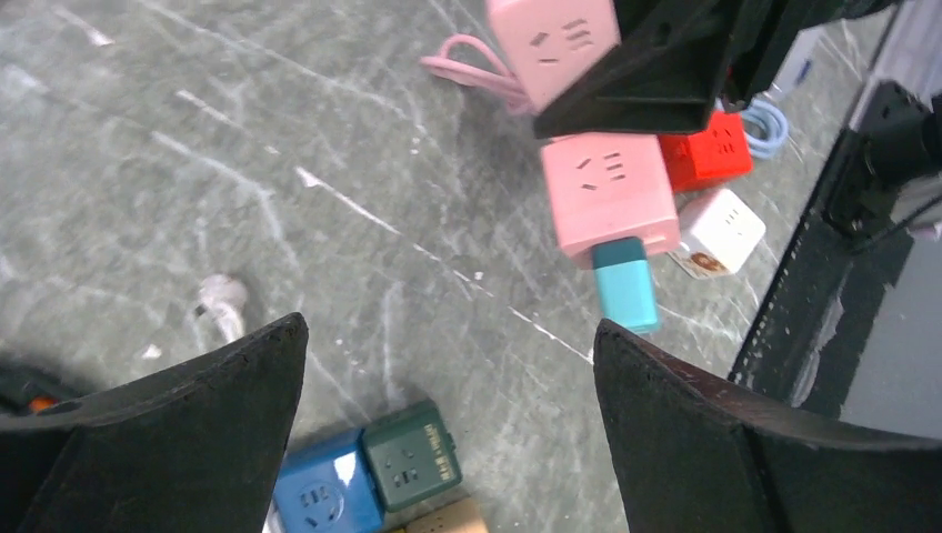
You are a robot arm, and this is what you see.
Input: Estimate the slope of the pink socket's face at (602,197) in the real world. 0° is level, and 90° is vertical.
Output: 34 deg
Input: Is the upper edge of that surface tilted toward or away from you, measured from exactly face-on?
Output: away
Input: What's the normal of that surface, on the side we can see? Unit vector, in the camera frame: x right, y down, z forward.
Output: [-0.38, -0.17, -0.91]
